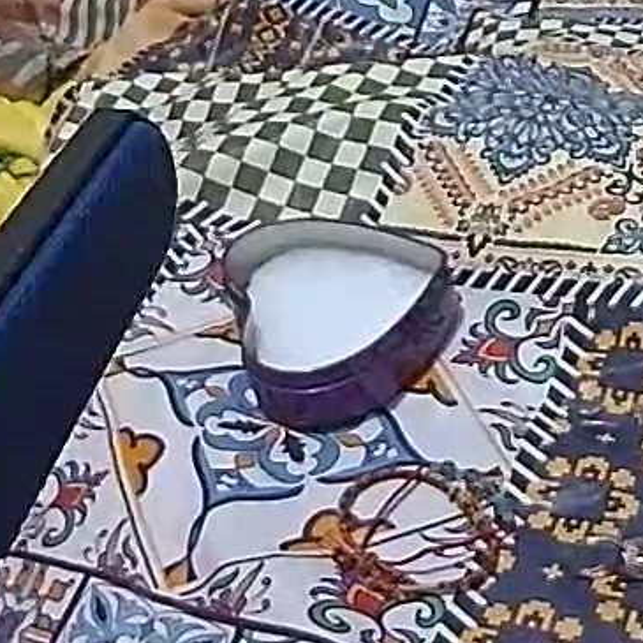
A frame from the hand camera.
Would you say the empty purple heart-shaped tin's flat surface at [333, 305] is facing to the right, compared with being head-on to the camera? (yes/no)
no
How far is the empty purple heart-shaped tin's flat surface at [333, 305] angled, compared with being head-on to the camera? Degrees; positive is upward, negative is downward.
45
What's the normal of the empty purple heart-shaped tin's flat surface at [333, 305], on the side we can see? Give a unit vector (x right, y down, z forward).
(-0.21, -0.68, -0.71)
